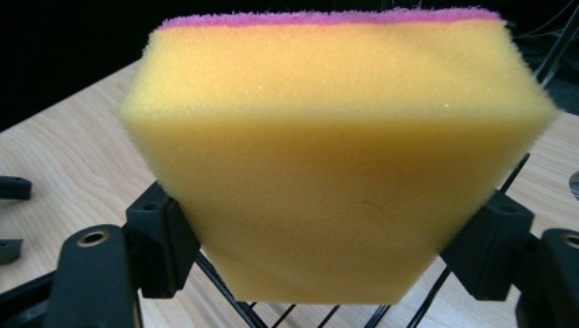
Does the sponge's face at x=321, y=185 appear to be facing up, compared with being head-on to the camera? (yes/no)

No

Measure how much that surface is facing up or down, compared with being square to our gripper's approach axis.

33° down

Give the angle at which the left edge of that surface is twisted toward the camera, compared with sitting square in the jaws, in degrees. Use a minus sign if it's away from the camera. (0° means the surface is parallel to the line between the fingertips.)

-4

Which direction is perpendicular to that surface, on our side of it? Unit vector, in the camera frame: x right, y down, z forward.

(-0.07, 0.77, -0.63)

